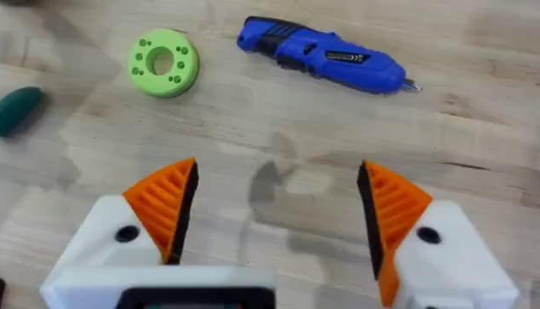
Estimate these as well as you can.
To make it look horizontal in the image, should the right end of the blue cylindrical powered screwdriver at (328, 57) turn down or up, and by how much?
turn it up by 19 degrees
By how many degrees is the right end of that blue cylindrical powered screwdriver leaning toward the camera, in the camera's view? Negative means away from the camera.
5
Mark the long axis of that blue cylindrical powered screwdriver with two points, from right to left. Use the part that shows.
(421, 88) and (240, 27)
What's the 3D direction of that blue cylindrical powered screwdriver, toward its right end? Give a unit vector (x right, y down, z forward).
(0.92, 0.37, -0.14)
